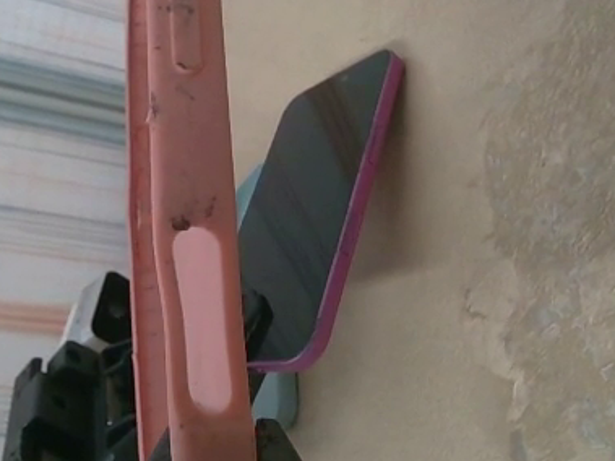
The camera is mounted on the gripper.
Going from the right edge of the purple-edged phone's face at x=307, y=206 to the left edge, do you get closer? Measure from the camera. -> Nope
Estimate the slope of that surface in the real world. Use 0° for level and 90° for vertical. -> 23°
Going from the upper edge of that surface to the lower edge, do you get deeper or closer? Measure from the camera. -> Closer
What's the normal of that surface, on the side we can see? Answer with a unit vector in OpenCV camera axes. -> x=-0.70, y=-0.51, z=-0.50
